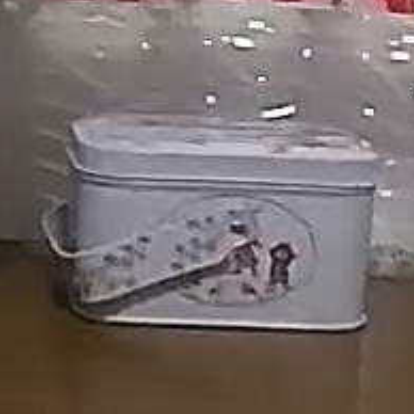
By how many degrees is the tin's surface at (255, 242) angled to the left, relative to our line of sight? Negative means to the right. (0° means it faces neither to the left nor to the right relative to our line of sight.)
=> -12
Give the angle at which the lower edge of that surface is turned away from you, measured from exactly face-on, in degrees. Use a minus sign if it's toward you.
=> 10
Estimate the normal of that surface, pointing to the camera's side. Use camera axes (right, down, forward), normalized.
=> (0.17, 0.15, -0.97)
